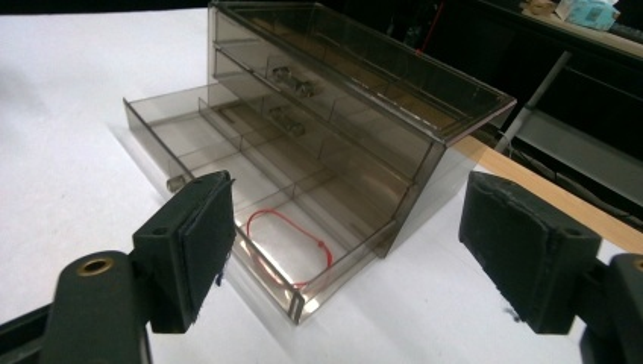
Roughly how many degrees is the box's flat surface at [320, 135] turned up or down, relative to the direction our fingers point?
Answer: 8° down
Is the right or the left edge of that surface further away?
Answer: left
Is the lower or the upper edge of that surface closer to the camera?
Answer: upper
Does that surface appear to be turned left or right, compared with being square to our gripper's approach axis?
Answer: left
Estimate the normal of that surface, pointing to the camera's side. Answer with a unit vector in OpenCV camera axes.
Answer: x=-0.68, y=0.31, z=-0.67
